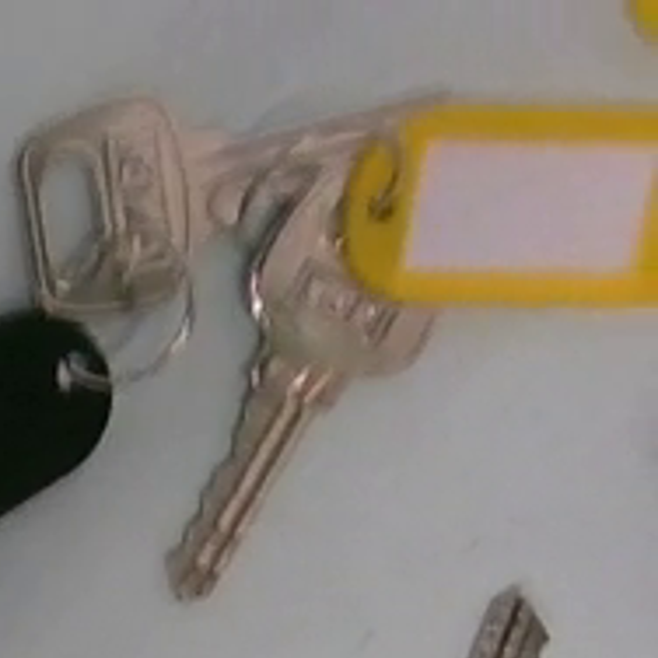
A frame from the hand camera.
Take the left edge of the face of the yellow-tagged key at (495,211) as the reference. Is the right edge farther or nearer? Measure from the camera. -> Farther
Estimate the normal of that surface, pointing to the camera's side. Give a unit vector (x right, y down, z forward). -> (0.50, -0.03, -0.86)
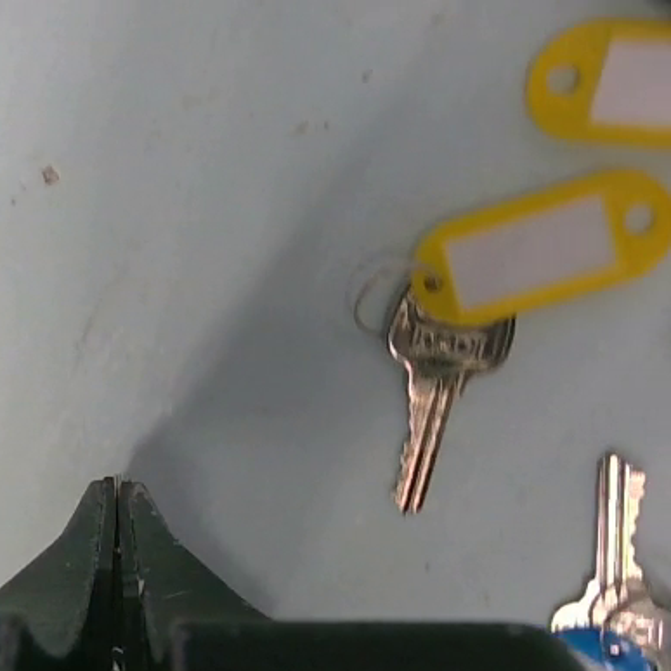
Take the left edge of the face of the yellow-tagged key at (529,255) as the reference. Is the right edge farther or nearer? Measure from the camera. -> Farther
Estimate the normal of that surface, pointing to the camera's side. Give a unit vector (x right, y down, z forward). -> (0.09, 0.02, -1.00)
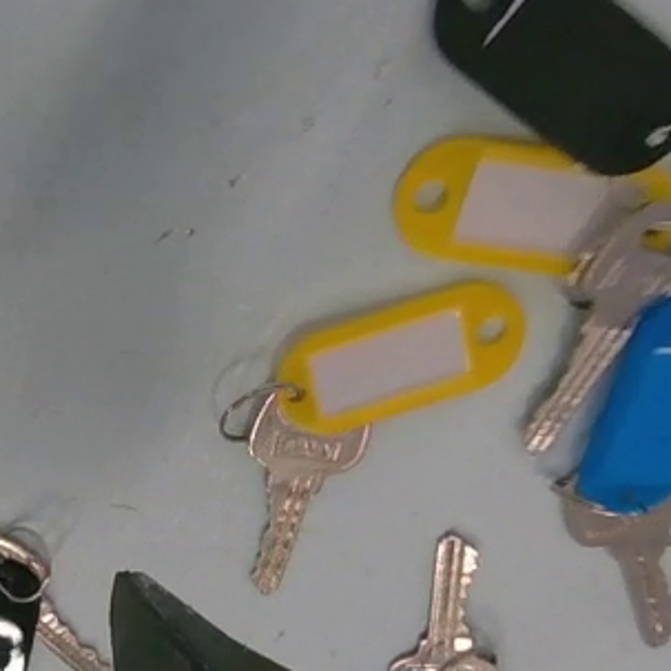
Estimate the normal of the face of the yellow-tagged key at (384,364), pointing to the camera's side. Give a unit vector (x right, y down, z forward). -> (0.28, 0.26, -0.93)
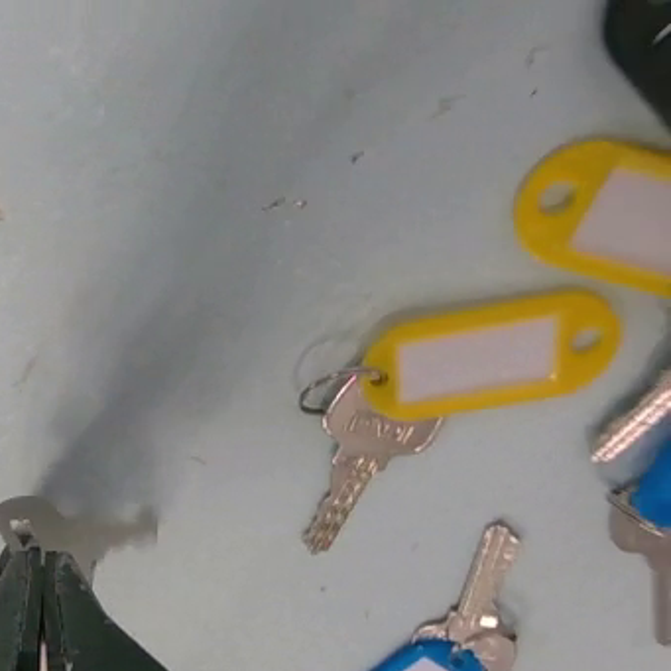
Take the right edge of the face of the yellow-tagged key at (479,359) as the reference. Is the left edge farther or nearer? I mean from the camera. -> Nearer
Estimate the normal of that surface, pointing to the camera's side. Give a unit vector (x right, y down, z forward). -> (0.18, 0.36, -0.91)
